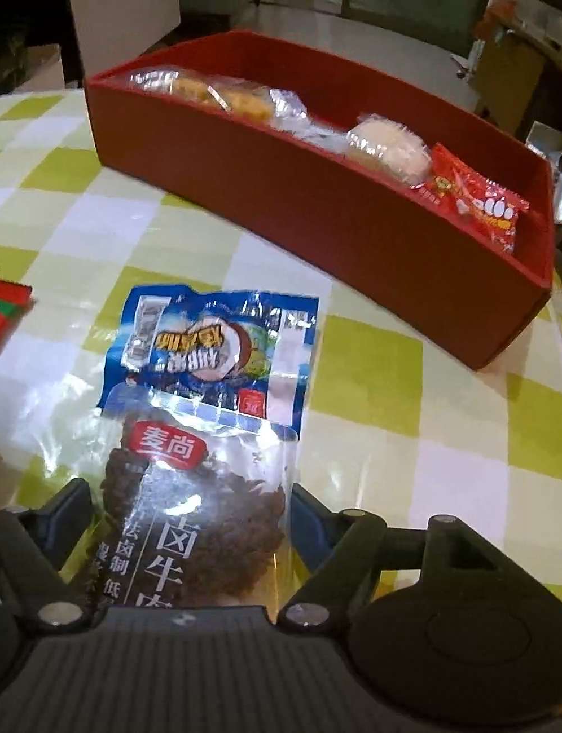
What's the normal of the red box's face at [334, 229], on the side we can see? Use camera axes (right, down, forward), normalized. (-0.54, 0.67, -0.51)
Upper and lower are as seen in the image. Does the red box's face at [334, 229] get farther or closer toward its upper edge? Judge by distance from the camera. closer
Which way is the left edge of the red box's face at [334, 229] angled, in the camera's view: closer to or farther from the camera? farther from the camera
